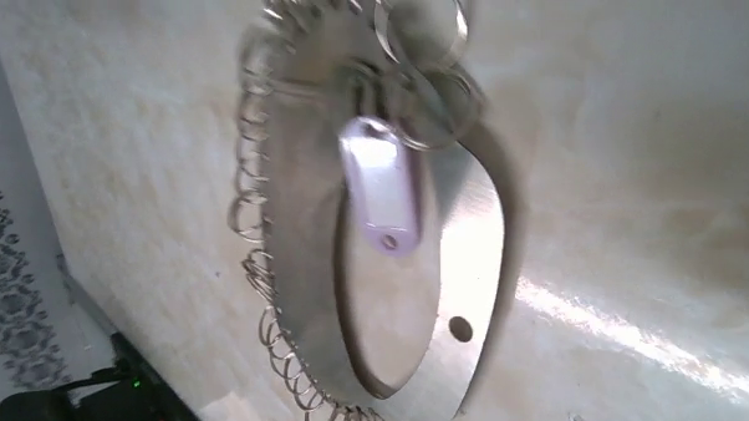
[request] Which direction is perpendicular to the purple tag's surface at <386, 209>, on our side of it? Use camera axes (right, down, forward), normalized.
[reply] x=-0.42, y=0.56, z=-0.71
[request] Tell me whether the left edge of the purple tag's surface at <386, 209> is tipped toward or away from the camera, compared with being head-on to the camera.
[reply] Away
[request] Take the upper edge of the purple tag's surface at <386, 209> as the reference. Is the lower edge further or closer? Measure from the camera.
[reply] Further
